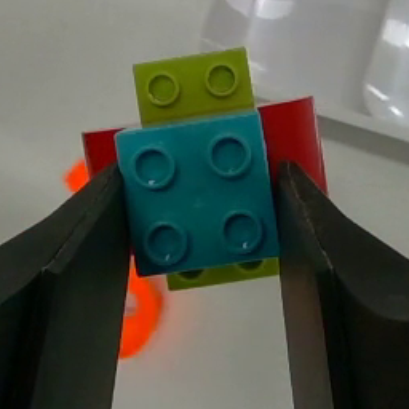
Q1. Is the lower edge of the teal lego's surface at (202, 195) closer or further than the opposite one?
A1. Further.

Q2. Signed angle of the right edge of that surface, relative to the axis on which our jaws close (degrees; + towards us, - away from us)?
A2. -1

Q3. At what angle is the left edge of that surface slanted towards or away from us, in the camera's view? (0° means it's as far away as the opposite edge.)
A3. Away from us by 1°.

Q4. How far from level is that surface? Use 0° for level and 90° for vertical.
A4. 28°.

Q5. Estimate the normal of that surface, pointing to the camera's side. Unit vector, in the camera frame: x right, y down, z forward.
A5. (-0.02, 0.16, -0.99)

